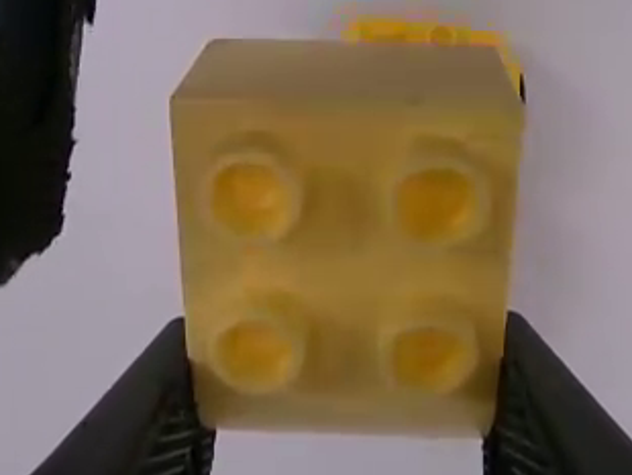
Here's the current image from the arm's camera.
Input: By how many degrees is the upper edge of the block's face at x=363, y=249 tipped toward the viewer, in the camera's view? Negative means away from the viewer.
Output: 28
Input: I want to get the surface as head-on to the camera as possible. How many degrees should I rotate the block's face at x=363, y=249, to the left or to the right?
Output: 0°
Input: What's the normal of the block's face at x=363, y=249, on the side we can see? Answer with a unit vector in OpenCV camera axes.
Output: [-0.06, 0.45, -0.89]
